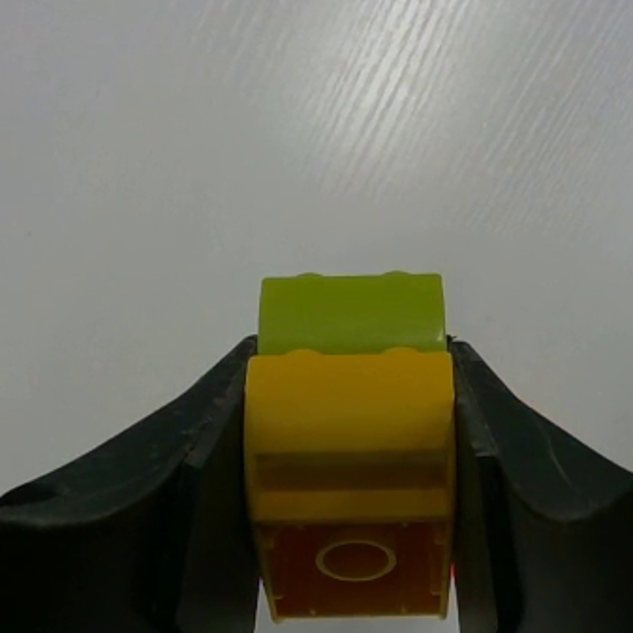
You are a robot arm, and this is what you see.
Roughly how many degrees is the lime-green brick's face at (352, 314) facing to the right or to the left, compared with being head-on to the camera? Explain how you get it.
Normal (right, down, forward): x=-0.07, y=-0.47, z=-0.88
Result: 2 degrees left

